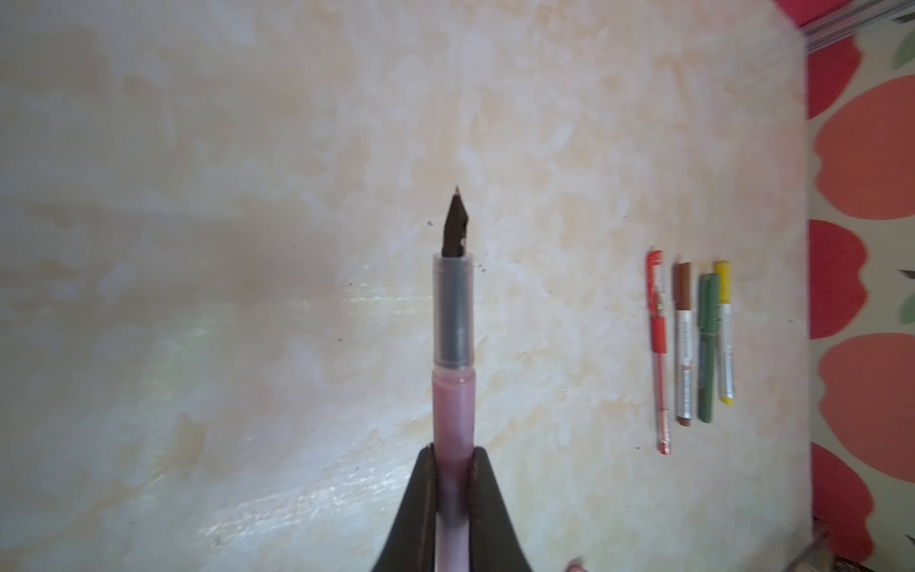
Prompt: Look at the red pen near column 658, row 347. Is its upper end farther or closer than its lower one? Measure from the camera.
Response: closer

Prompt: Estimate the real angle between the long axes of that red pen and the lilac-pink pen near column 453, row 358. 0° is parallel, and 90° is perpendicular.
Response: 8°

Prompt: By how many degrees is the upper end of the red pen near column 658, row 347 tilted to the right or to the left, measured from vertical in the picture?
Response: 3° left

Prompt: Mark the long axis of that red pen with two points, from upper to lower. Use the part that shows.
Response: column 652, row 250 and column 665, row 454

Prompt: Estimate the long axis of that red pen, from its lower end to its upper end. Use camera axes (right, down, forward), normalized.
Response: x=-0.10, y=-0.99, z=-0.07

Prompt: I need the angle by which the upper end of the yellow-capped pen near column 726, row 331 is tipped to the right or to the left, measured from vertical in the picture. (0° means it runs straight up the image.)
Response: 0°

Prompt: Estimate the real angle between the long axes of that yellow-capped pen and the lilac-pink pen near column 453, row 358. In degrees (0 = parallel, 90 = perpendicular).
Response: 8°

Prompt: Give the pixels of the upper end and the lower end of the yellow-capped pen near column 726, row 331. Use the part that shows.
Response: column 725, row 261 and column 726, row 404

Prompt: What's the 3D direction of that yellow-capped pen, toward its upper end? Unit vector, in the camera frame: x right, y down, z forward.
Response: x=-0.03, y=-1.00, z=-0.05

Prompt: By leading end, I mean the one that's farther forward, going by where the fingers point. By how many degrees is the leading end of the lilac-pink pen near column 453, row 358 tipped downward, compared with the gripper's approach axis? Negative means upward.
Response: -73

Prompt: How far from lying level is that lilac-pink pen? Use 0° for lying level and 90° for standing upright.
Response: 9°

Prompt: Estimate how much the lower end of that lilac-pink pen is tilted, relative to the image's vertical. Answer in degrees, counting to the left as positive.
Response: 0

